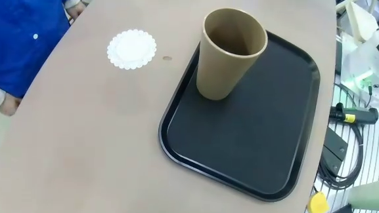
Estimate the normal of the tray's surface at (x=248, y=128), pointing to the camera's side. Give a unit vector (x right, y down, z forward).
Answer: (0.10, -0.37, -0.92)
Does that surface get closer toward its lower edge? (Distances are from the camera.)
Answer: Yes.
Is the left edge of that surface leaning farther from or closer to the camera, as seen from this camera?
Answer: Closer.
